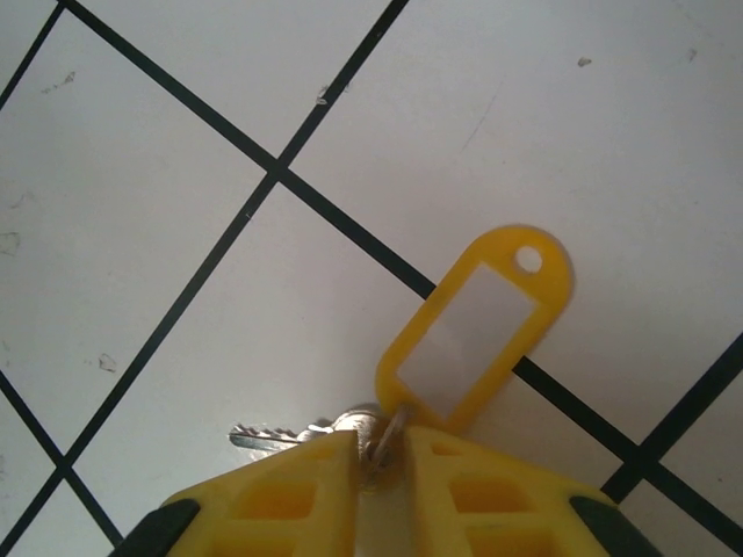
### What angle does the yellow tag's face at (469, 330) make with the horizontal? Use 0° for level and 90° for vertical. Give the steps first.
Normal (right, down, forward): x=-0.31, y=-0.10, z=-0.95
Up: x=-0.30, y=-0.11, z=-0.95
Result: 1°

